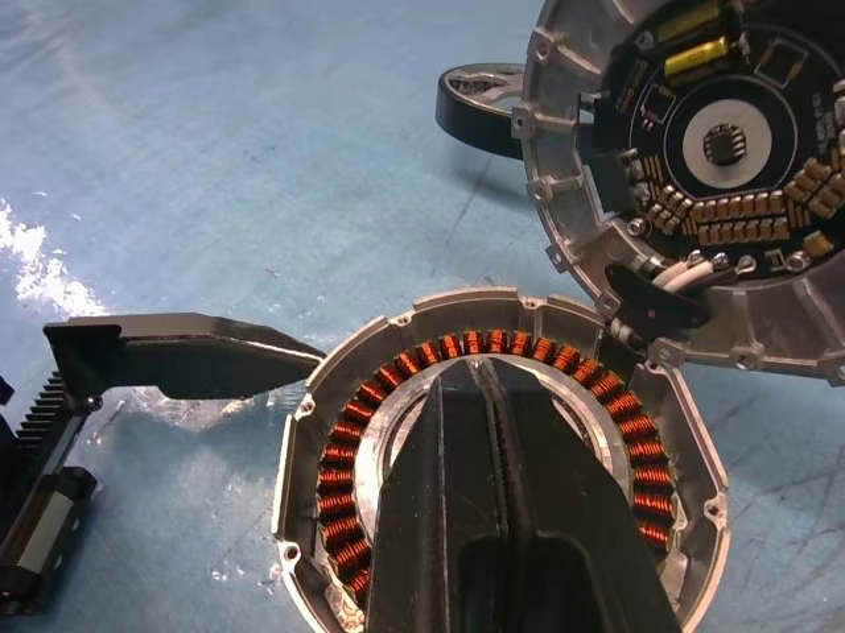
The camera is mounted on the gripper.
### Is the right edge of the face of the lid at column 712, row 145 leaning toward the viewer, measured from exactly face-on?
Yes

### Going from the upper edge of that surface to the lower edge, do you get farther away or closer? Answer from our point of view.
Farther away

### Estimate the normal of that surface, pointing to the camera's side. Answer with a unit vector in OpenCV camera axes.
x=-0.76, y=0.36, z=-0.54

